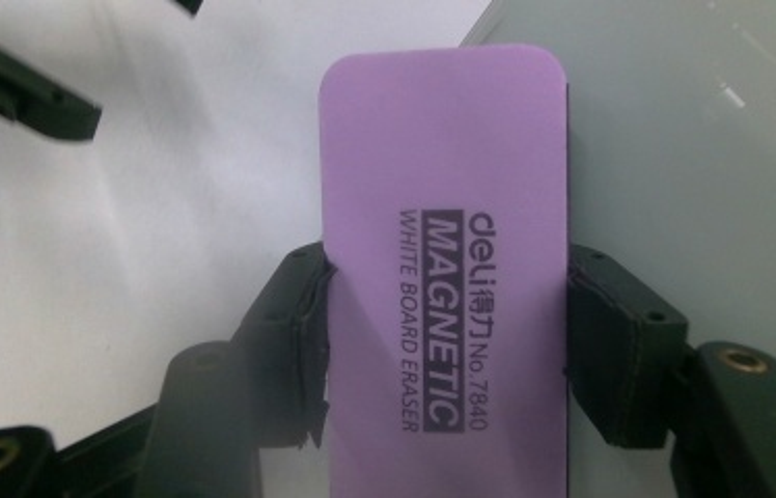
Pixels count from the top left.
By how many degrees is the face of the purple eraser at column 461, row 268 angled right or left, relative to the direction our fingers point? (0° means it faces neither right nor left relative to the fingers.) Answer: Left by 5°
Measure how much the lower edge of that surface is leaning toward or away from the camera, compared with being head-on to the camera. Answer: Away by 4°
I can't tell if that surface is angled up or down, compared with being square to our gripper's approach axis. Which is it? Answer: Up
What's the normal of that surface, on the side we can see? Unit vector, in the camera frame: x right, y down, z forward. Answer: [-0.10, 0.03, -0.99]
